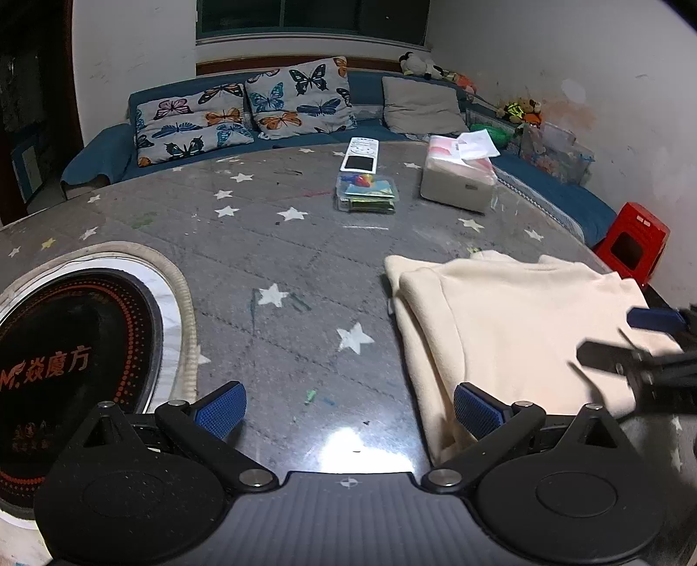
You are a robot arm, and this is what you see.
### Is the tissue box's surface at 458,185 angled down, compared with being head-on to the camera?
Yep

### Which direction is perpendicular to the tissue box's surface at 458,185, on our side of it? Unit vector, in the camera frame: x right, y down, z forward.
[-0.23, 0.58, -0.78]

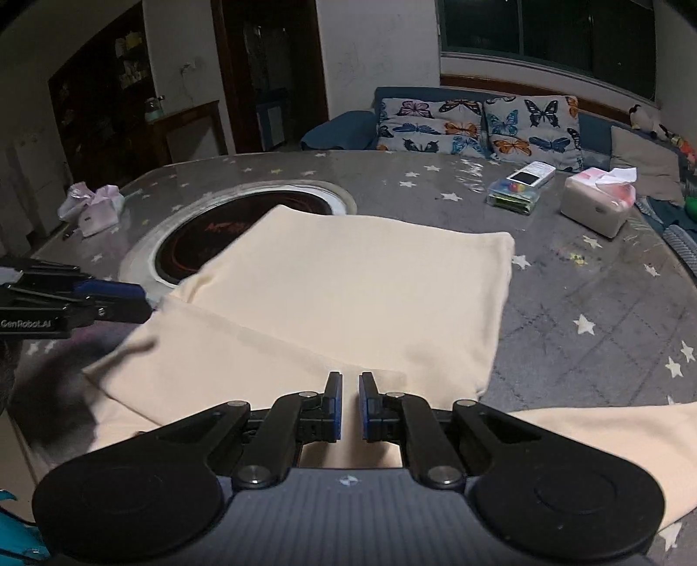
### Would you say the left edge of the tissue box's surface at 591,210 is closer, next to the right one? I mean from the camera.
Nope

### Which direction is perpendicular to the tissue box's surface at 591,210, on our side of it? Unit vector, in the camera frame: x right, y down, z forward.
[-0.81, 0.38, -0.44]

